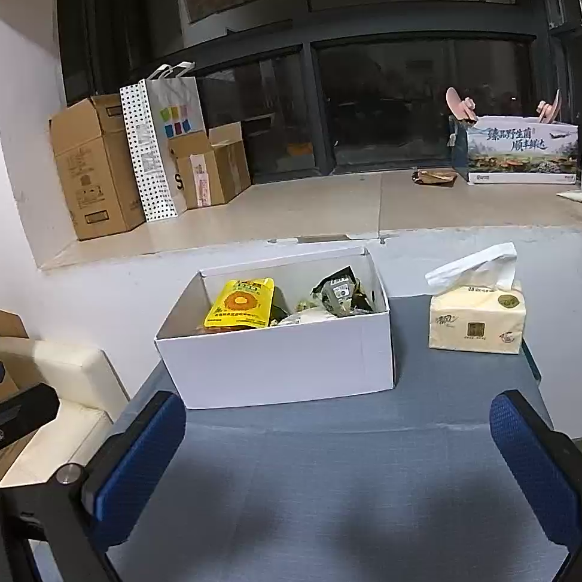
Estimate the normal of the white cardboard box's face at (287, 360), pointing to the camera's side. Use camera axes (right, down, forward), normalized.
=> x=-0.06, y=0.48, z=-0.88
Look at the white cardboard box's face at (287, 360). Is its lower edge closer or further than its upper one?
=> further
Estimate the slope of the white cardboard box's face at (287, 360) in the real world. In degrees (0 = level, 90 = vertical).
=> 90°
